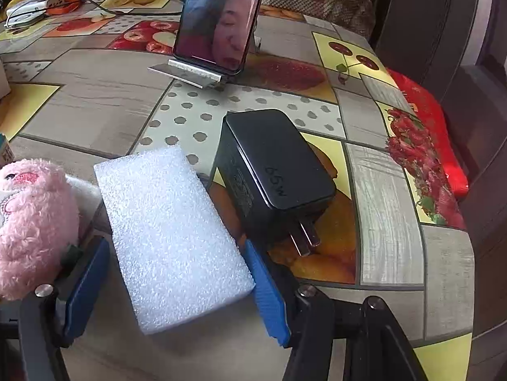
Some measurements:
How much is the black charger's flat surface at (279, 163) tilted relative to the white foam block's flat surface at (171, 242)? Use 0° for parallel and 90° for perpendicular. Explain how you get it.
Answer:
Normal (right, down, forward): [0.23, -0.57, -0.79]
Other normal: [0.27, -0.57, -0.77]
Result: 3 degrees
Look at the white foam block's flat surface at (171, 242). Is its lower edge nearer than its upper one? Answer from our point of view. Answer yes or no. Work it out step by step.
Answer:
Normal (right, down, forward): [0.27, -0.57, -0.77]
Result: yes
